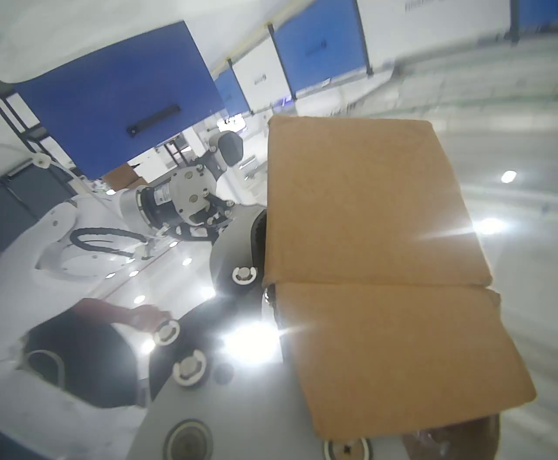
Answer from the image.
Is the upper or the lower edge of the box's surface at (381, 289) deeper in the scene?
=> Upper
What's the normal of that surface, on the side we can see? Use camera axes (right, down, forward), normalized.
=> x=0.04, y=-0.44, z=-0.90
